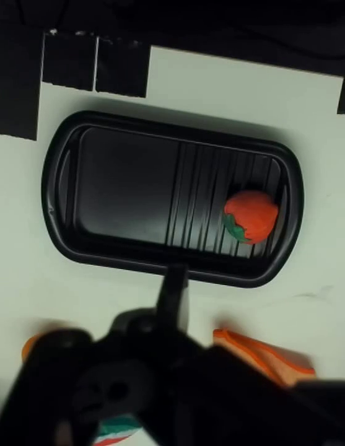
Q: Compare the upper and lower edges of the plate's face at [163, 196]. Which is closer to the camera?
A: Upper
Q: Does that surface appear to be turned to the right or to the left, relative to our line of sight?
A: Left
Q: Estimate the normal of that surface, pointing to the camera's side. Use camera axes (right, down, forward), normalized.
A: [-0.14, 0.30, -0.94]
